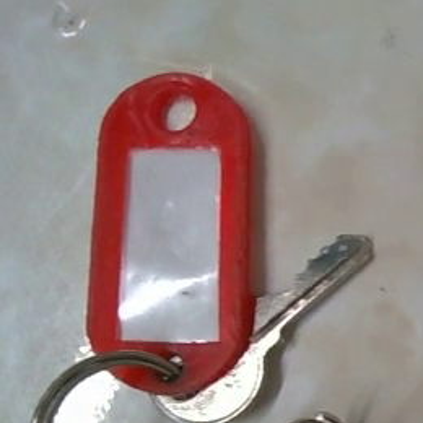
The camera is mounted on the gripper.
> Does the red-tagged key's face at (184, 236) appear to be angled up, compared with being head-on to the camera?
Yes
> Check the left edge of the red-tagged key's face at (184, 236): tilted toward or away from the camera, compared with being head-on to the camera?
Away from the camera
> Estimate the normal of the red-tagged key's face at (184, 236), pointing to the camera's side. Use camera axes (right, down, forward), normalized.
x=-0.19, y=-0.25, z=-0.95
